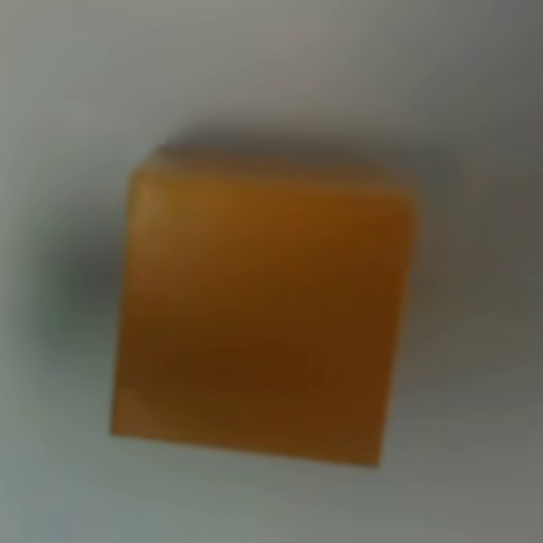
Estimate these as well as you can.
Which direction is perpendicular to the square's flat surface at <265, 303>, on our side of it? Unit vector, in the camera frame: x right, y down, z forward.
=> [0.02, 0.09, -1.00]
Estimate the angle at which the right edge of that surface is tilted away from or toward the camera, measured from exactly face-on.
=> 1 degree away
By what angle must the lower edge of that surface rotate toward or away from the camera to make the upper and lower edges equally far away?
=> turn it 7 degrees toward the camera
